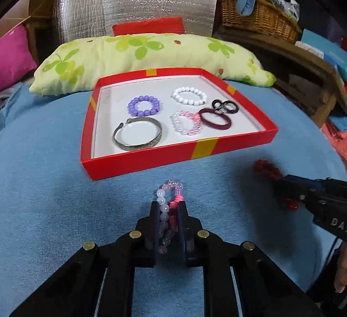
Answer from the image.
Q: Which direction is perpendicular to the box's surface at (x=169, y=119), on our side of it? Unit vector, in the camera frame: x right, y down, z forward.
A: (0.06, -0.65, -0.76)
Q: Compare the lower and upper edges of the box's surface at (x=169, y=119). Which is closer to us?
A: lower
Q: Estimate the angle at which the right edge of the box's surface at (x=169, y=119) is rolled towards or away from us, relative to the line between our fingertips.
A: 1° away
